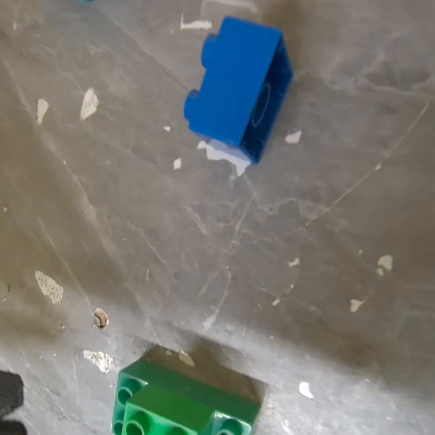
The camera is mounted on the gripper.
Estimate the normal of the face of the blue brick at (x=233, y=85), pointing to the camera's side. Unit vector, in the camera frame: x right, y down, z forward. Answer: (-0.21, -0.11, -0.97)
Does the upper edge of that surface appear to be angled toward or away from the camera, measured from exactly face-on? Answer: away
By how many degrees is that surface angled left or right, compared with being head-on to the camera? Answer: left by 12°
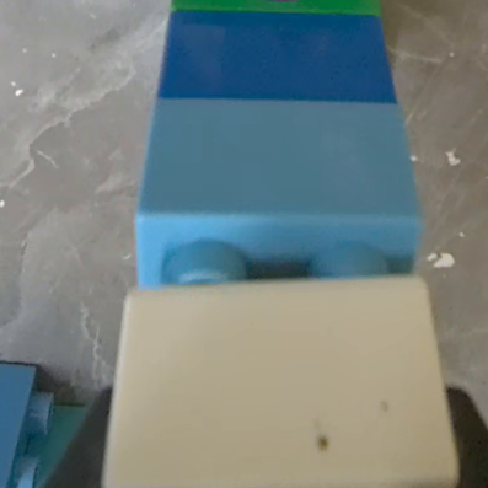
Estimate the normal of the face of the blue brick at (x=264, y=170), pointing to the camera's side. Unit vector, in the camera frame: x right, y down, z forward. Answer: (0.03, -0.62, -0.78)
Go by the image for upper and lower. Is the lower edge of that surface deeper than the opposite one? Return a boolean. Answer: false
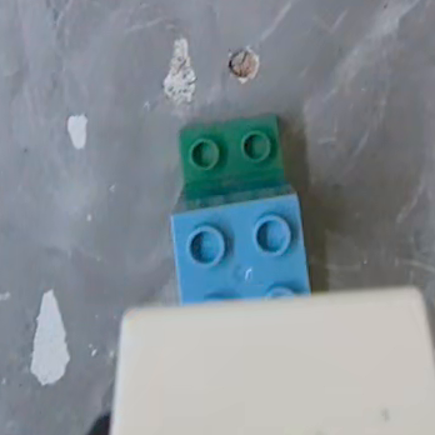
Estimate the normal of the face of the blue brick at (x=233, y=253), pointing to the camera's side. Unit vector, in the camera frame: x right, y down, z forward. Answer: (0.01, 0.25, -0.97)
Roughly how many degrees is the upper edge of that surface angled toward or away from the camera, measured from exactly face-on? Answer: toward by 17°
